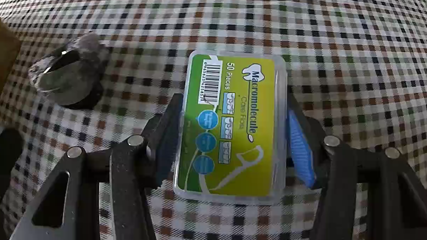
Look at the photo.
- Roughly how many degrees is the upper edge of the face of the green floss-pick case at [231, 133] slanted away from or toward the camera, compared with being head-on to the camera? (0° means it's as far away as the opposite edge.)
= 8 deg away
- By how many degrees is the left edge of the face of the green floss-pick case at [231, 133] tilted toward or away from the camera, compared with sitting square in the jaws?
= 1 deg away
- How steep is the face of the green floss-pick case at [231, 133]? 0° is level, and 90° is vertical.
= 3 deg
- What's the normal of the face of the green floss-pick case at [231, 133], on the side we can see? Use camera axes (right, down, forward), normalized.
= x=-0.09, y=-0.20, z=-0.98
